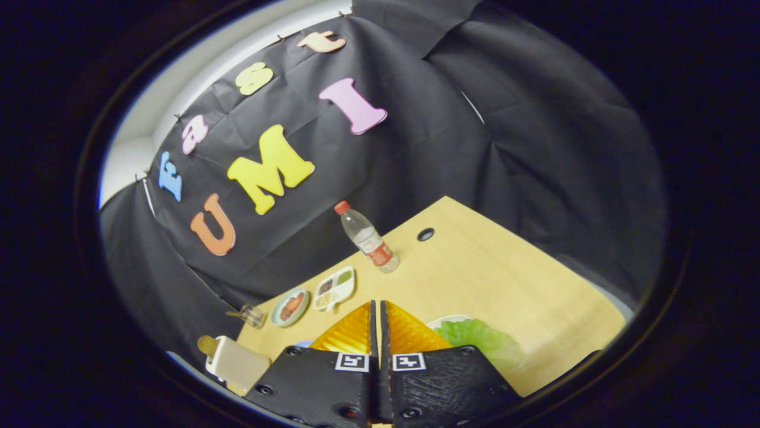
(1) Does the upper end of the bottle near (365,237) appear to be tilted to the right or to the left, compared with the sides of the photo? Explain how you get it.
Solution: Ends: upper (338,203); lower (393,270)
Result: To the left.
